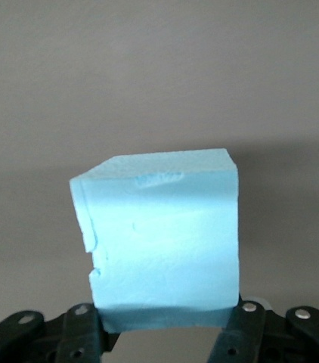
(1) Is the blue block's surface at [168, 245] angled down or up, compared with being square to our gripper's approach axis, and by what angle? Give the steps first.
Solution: Normal (right, down, forward): [-0.08, 0.24, -0.97]
Fingers: [0.11, -0.08, 0.99]
Result: 10 deg down.
